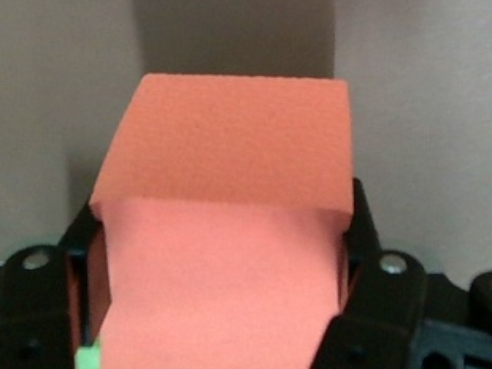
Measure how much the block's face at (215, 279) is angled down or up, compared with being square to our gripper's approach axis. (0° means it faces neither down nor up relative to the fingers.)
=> 16° down
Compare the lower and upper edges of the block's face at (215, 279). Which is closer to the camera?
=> Upper
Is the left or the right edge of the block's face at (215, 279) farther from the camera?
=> Left
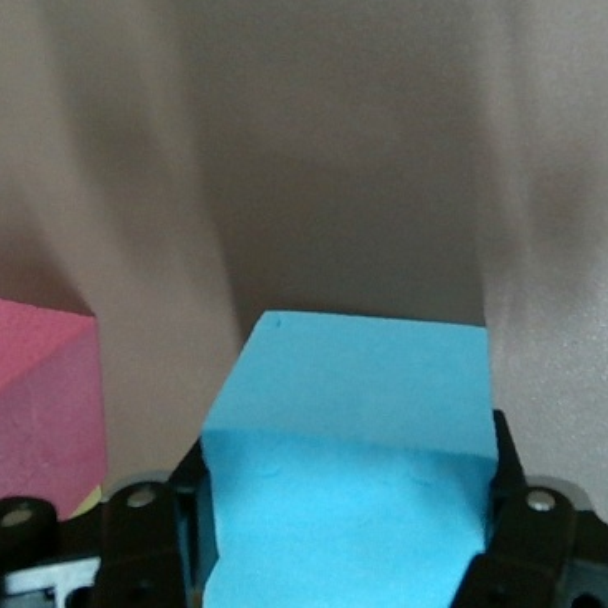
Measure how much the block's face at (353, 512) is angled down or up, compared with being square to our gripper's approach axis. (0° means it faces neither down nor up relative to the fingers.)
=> 10° down
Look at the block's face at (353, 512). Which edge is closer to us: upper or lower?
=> Upper
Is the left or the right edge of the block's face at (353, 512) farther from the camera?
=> Left
